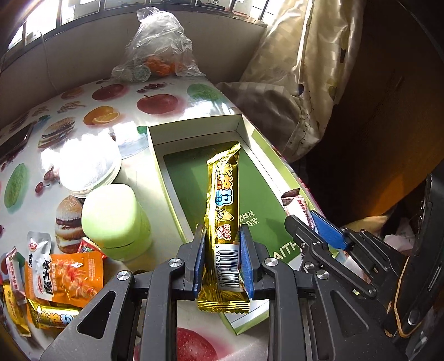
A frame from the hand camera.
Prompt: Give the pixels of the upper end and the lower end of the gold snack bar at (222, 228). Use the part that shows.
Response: (222, 143) and (221, 313)

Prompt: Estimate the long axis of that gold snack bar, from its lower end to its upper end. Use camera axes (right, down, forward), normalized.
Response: [0.01, -0.86, 0.51]

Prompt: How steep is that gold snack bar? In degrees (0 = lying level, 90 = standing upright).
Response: 5°

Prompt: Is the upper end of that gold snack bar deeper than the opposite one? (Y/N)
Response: Y

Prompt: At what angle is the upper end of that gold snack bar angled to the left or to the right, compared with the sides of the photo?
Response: right by 1°

